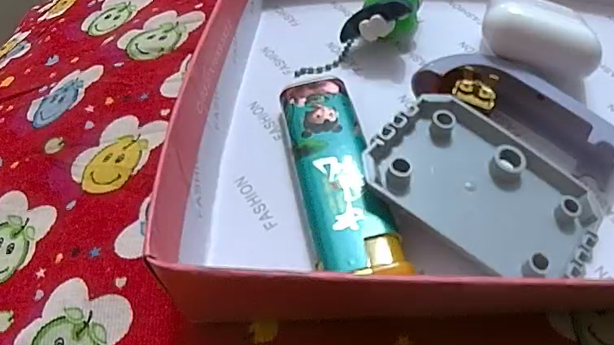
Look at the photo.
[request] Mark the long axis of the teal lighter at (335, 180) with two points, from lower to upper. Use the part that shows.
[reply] (362, 286) and (310, 74)
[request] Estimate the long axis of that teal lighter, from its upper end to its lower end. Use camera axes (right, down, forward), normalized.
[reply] [0.16, 0.75, -0.64]
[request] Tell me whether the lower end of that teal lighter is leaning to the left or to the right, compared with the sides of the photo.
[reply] Right
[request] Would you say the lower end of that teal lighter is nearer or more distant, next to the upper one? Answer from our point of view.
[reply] Nearer
